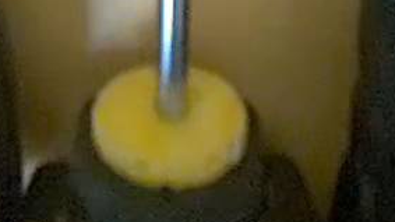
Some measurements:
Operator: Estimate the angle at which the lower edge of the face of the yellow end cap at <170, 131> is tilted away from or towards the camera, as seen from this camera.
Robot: 31° towards.
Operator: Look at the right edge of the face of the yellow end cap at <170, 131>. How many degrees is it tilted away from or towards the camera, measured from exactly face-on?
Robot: 2° away.
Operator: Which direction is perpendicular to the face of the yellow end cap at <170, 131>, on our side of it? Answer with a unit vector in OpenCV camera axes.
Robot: x=0.05, y=-0.53, z=-0.85
